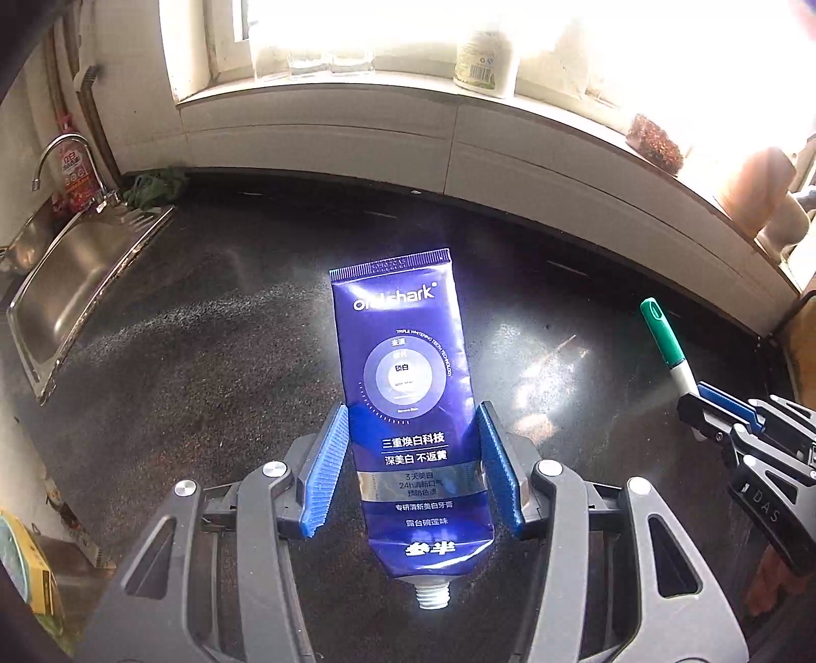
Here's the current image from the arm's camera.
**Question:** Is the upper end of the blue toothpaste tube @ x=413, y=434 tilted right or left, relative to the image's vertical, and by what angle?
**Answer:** 9° left

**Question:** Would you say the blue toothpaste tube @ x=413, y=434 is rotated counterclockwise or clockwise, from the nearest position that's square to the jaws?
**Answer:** counterclockwise

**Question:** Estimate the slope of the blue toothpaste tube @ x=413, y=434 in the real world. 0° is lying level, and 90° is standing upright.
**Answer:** 17°

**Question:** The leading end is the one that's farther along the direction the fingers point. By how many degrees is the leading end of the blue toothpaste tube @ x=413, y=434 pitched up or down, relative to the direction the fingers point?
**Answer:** 59° up

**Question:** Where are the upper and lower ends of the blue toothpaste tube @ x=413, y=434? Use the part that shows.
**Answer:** x=385, y=255 and x=443, y=607

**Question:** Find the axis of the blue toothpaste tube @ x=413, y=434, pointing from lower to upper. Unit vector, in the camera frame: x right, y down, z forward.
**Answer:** (-0.16, -0.95, 0.27)

